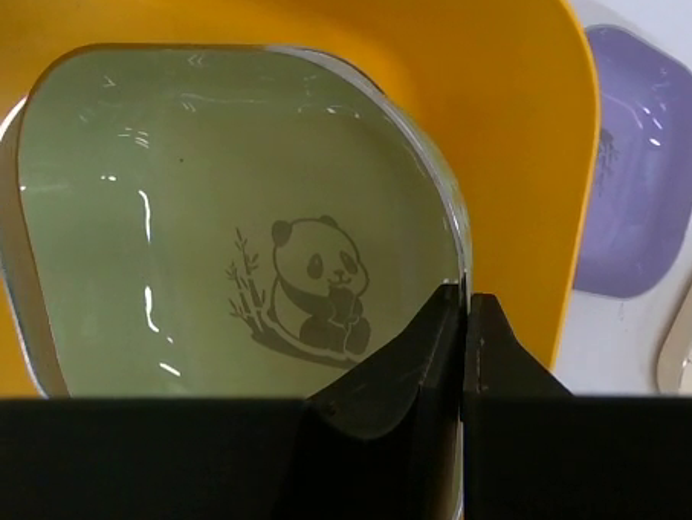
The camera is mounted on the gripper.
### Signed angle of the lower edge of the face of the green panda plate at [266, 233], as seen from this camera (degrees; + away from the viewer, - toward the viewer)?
6

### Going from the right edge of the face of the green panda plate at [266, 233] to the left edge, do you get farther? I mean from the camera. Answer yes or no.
Yes.

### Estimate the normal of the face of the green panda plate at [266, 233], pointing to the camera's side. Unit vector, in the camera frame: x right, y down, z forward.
x=-0.50, y=0.13, z=-0.85

